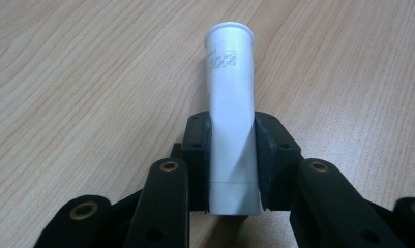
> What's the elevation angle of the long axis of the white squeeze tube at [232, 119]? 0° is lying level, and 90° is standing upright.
14 degrees.
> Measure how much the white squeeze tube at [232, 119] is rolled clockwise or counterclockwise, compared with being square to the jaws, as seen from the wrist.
2 degrees counterclockwise.
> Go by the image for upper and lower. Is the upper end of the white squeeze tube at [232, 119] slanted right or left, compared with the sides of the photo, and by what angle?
2 degrees left.
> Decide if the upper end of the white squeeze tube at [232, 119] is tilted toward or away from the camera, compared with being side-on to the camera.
Away.
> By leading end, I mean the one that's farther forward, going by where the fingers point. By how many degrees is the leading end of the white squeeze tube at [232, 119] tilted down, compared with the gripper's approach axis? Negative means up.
-63
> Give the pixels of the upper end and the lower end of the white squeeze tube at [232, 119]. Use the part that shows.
[228, 22] and [235, 214]
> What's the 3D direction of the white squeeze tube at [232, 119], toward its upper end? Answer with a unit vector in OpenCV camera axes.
x=-0.02, y=-0.99, z=0.15
